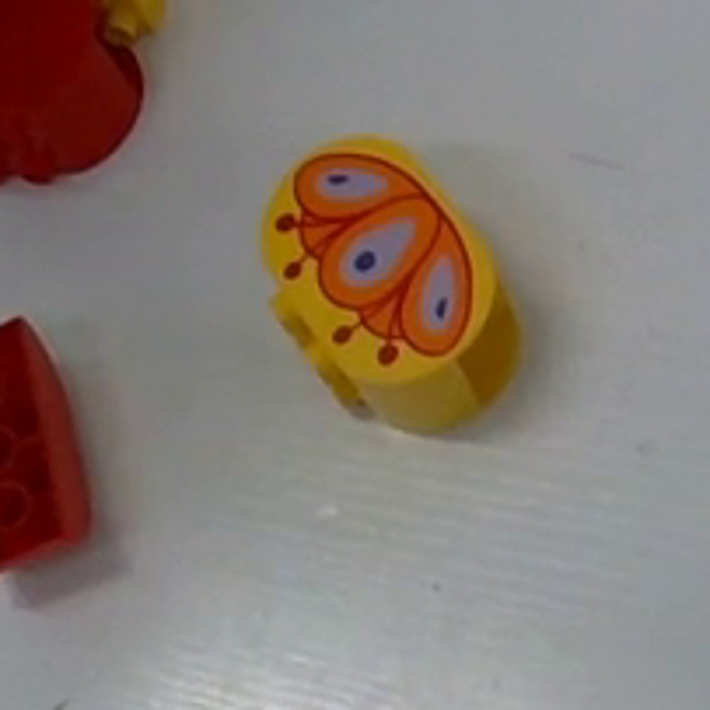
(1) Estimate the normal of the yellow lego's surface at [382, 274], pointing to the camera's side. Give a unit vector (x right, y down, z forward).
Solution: (-0.29, -0.38, -0.88)
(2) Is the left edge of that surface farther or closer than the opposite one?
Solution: farther
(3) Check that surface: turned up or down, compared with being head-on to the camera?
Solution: up
